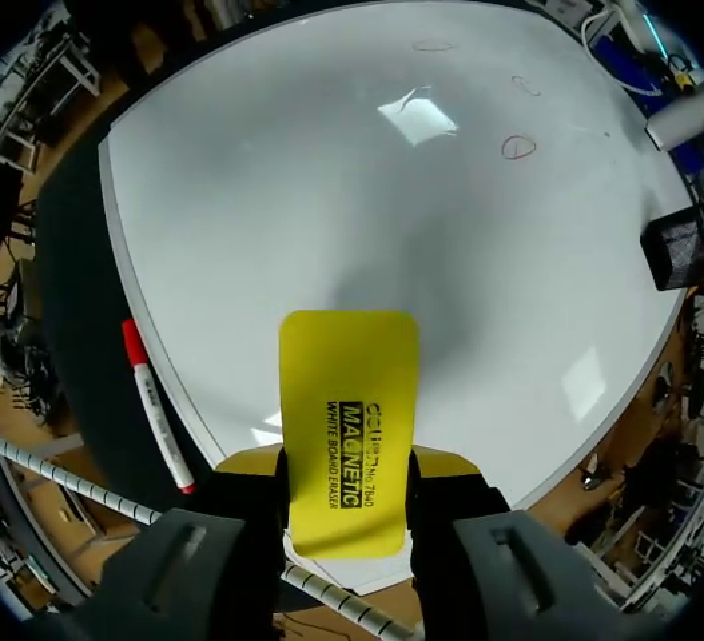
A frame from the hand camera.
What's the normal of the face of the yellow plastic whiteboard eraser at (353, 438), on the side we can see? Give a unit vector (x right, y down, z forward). x=0.04, y=-0.08, z=-1.00
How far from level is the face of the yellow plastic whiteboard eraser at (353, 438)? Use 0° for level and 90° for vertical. 3°
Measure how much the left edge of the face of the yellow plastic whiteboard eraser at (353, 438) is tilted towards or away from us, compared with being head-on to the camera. towards by 3°
